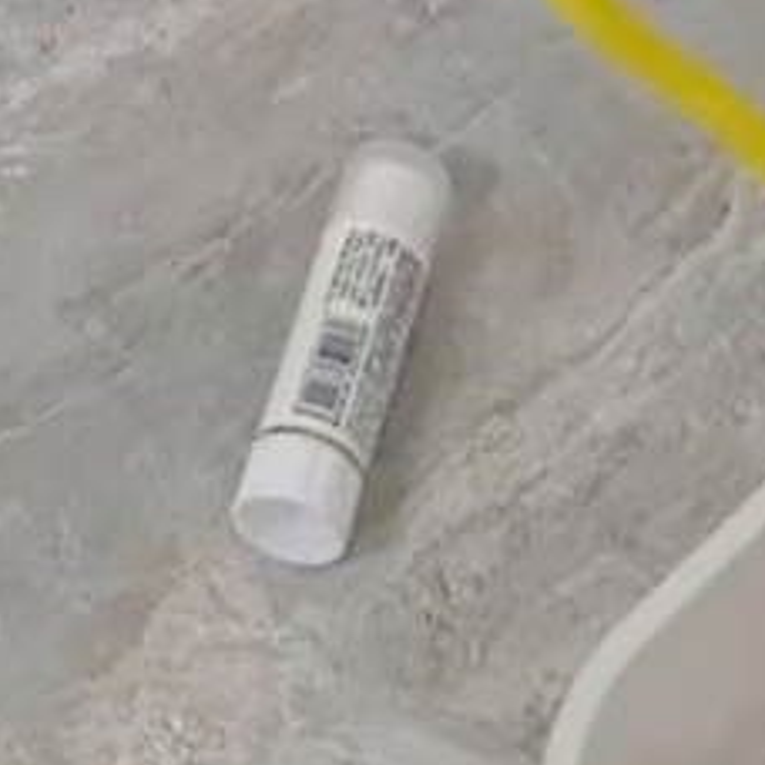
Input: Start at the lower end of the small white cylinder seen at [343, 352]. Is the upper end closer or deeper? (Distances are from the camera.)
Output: deeper
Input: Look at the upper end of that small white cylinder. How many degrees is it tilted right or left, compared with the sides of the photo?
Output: 17 deg right
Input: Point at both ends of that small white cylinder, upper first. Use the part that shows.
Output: [407, 143] and [280, 563]
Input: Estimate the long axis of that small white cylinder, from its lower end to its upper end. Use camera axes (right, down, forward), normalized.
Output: x=0.25, y=-0.81, z=0.53
